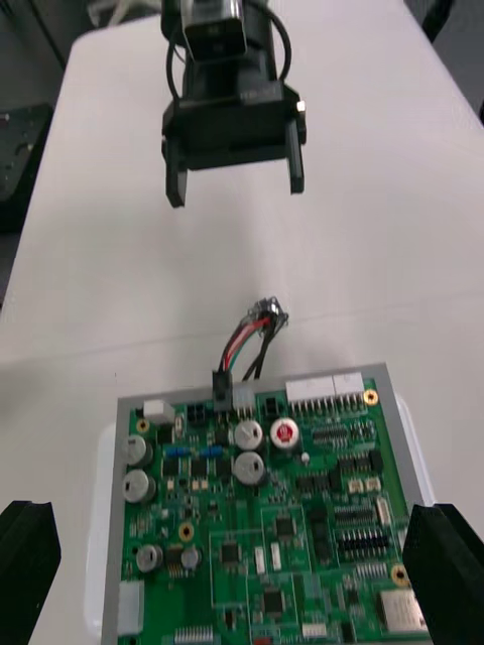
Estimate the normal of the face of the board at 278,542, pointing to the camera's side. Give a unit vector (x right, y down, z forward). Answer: x=-0.17, y=-0.46, z=-0.87
